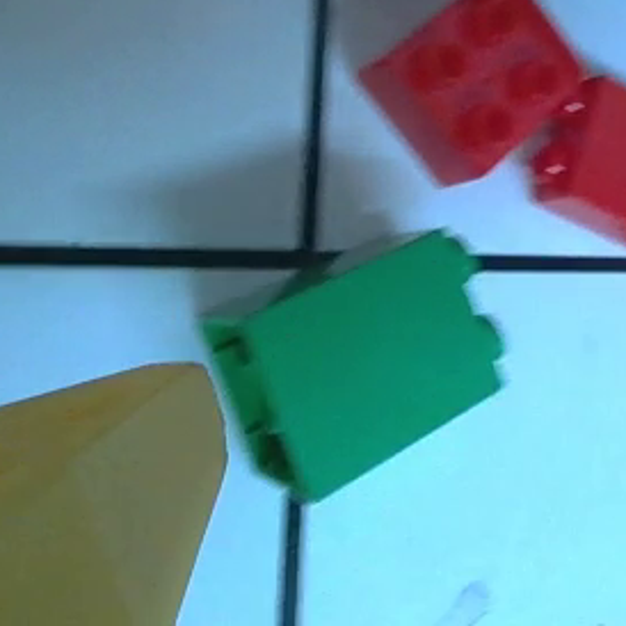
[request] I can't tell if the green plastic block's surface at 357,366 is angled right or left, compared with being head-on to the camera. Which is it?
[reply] Right.
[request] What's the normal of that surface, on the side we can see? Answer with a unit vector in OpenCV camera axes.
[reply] (0.29, -0.02, -0.96)
